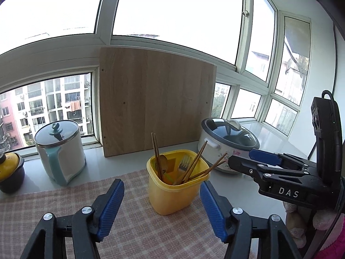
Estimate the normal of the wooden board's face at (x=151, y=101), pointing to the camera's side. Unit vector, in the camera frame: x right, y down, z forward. [0.54, 0.31, -0.78]
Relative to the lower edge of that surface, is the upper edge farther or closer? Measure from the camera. closer
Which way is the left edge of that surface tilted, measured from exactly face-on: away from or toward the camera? toward
